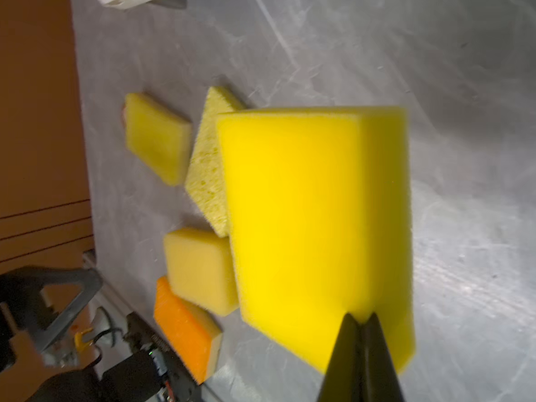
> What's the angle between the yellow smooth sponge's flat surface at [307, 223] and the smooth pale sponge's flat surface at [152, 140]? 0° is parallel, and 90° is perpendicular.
6°
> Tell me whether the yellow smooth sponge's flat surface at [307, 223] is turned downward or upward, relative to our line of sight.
down
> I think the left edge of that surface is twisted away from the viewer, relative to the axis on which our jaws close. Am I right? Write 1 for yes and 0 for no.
1
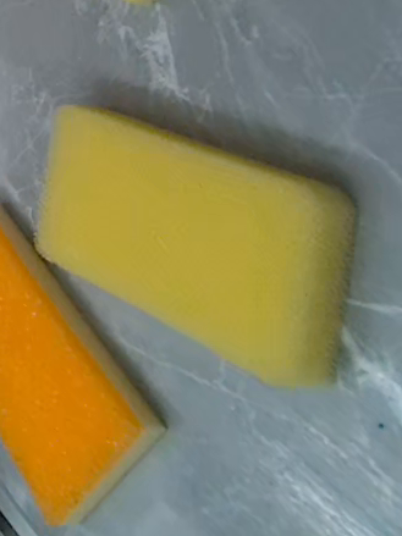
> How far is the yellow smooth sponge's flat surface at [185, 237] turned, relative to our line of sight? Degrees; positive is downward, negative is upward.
1
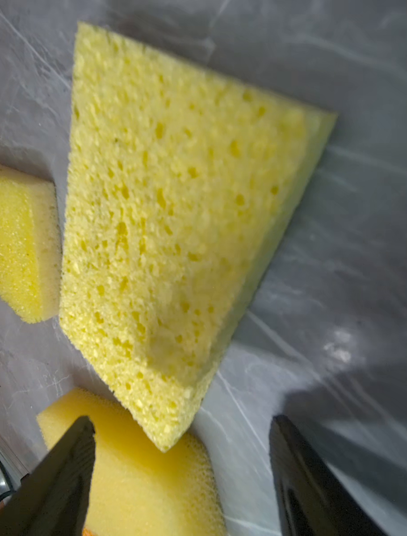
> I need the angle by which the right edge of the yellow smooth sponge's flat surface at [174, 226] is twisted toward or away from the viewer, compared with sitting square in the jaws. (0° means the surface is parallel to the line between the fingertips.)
41° toward
